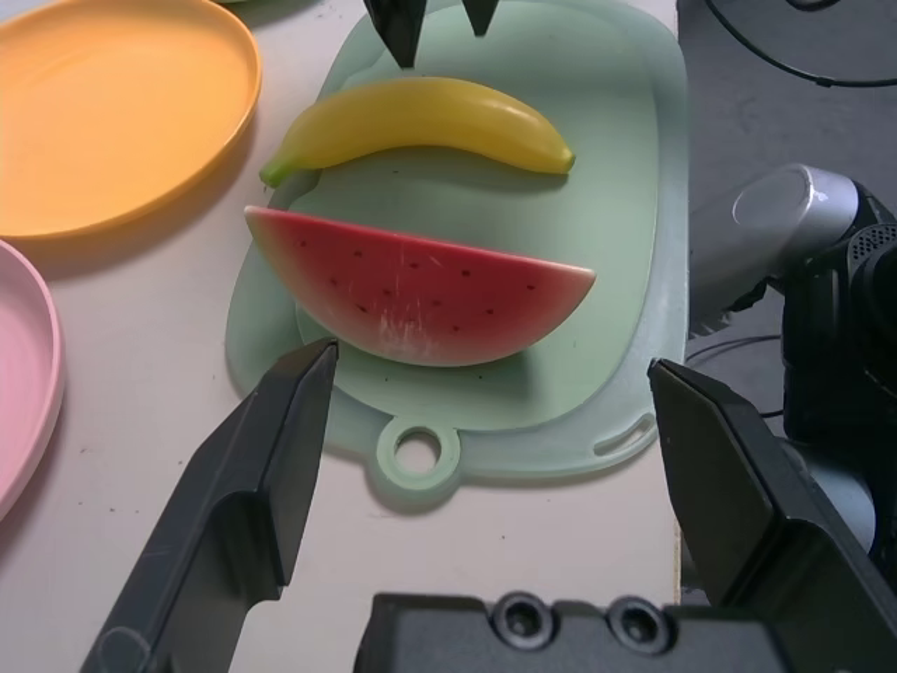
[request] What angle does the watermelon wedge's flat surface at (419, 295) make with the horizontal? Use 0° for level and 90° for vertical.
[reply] 70°
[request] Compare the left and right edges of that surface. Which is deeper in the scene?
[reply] the left edge
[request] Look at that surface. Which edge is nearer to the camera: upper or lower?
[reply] the upper edge
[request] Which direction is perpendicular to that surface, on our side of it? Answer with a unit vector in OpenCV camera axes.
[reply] x=-0.18, y=0.64, z=-0.75
